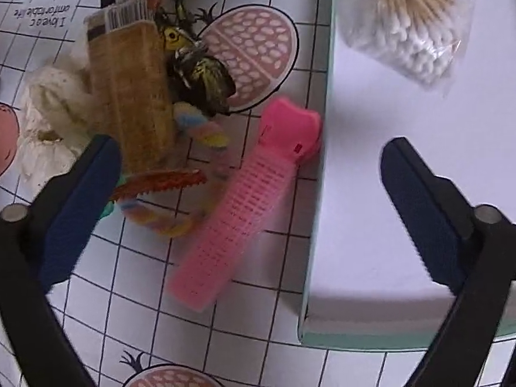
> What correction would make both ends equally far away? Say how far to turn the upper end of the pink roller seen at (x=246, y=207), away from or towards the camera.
turn it away from the camera by 6 degrees
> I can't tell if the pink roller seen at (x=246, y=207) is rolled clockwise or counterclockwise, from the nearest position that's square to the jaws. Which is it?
clockwise
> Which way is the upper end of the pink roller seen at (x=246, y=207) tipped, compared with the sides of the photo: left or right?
right
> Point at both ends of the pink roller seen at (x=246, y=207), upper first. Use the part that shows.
(x=302, y=105) and (x=184, y=305)
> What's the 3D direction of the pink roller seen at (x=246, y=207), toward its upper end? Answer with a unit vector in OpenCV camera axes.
x=0.48, y=-0.87, z=-0.05
